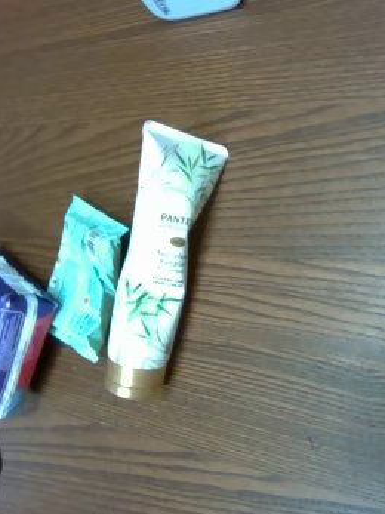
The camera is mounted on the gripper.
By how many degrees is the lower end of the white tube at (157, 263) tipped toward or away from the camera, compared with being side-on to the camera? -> 6° away from the camera
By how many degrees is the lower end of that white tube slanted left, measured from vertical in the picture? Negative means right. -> 12
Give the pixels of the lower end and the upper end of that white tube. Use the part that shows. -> (129, 398) and (184, 129)
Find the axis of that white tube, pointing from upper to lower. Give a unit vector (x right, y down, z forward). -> (-0.20, 0.98, 0.07)
